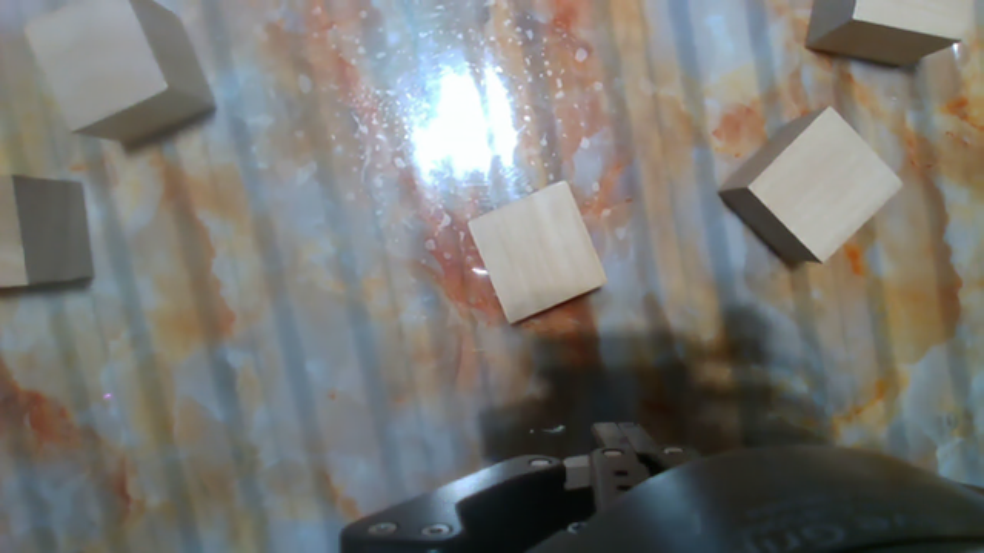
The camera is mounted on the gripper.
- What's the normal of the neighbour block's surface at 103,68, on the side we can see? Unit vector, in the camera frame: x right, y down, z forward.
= x=-0.01, y=0.09, z=-1.00
